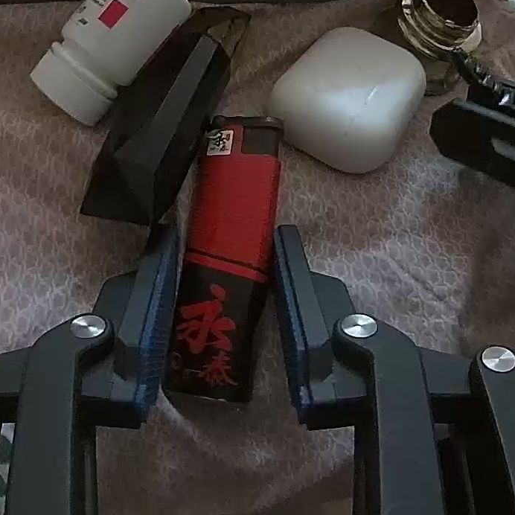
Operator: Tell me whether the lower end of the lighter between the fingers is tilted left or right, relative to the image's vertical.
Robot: left
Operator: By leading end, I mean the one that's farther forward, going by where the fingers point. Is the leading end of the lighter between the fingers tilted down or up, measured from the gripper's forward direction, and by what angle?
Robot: 47 deg up
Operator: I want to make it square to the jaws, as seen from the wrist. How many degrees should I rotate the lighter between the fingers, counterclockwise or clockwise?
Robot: turn it 11 deg counterclockwise
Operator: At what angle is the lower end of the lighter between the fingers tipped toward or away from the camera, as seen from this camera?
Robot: 12 deg toward the camera
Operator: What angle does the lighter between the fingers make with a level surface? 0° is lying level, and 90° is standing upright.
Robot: 5 deg
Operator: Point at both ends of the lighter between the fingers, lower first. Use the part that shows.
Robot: (205, 397) and (247, 114)
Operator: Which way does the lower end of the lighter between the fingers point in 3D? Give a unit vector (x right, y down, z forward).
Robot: (-0.12, 0.97, -0.19)
